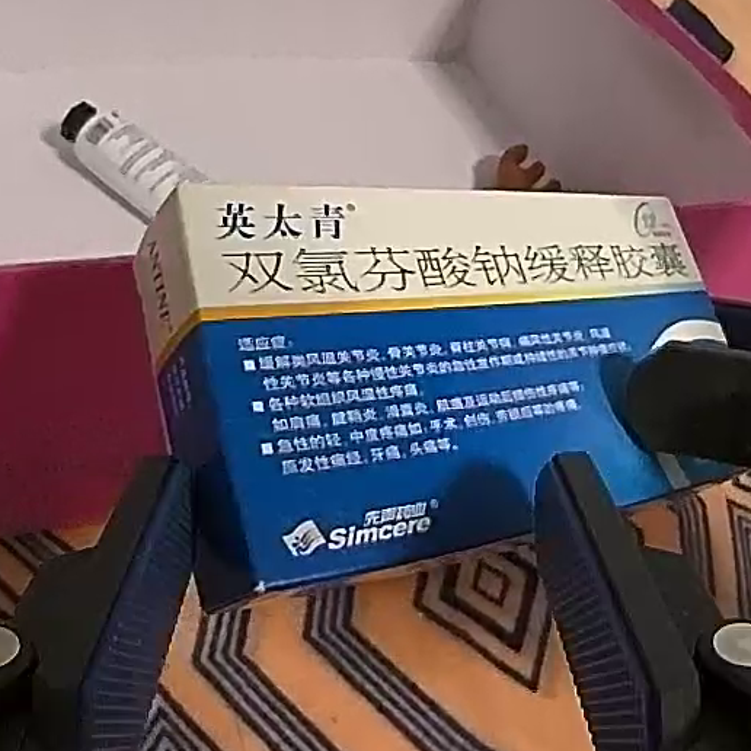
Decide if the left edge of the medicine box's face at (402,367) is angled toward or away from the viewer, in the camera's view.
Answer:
Toward
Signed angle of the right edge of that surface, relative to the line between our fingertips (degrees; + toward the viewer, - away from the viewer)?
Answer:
-24
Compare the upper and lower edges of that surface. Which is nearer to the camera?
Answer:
Lower
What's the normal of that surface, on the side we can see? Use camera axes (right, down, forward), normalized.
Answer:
(0.43, -0.33, -0.84)
